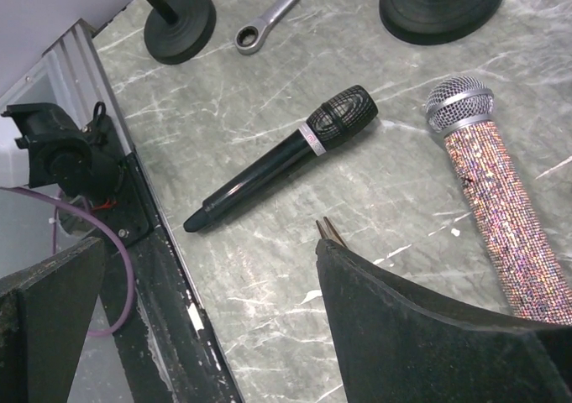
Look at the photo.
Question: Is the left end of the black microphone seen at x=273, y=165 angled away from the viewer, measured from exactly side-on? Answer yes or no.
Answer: yes

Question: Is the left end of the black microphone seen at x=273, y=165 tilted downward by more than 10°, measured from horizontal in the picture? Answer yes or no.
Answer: yes

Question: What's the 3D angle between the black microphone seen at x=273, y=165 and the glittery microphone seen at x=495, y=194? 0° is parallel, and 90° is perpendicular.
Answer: 74°

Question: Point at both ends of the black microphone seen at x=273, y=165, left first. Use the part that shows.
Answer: x=183, y=227 and x=371, y=97

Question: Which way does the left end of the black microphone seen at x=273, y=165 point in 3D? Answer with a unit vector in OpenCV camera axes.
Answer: [-0.82, 0.54, 0.18]

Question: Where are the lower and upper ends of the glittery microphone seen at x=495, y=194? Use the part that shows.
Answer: x=549, y=325 and x=447, y=79

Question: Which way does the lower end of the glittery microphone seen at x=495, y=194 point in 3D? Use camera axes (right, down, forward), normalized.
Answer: [0.25, 0.95, -0.19]

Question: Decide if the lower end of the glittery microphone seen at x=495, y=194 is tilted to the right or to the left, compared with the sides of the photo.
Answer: to the right

